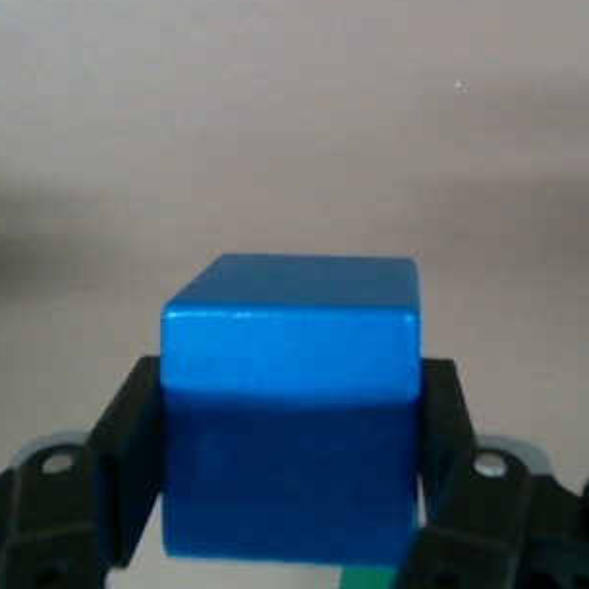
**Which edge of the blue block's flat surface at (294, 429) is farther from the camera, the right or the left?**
Left.

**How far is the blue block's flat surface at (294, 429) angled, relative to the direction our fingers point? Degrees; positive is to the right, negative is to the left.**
-6

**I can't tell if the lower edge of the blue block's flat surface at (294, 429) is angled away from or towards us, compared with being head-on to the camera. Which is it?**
Away.

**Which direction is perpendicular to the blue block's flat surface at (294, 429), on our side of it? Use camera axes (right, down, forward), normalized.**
(-0.17, 0.20, -0.97)

